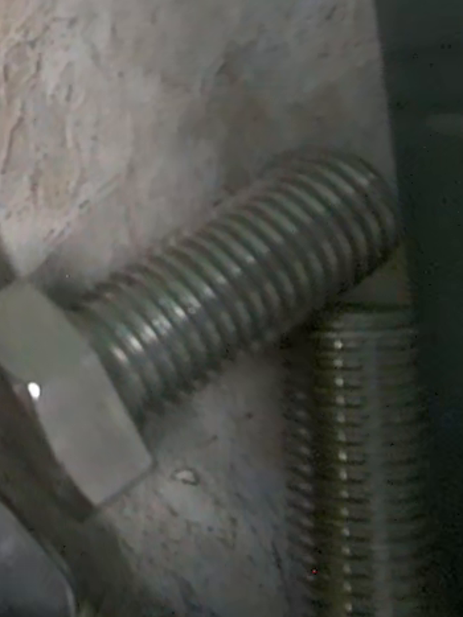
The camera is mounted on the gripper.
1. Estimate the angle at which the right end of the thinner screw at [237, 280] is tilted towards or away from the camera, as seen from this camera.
26° away
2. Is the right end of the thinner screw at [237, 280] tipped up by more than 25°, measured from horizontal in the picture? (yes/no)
yes
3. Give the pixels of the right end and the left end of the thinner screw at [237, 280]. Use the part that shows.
[387, 180] and [102, 370]
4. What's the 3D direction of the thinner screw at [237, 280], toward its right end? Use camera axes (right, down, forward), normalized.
[0.74, -0.53, 0.41]
